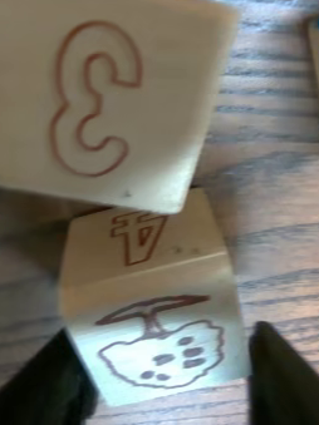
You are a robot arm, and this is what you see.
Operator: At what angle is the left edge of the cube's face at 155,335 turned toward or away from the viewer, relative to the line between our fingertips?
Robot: Toward the viewer by 5 degrees.
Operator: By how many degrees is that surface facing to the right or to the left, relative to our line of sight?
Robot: To the right by 6 degrees.
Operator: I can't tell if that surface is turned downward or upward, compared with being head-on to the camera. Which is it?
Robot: Downward.
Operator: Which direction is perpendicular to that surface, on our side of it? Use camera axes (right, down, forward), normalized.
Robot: x=0.09, y=0.41, z=-0.91
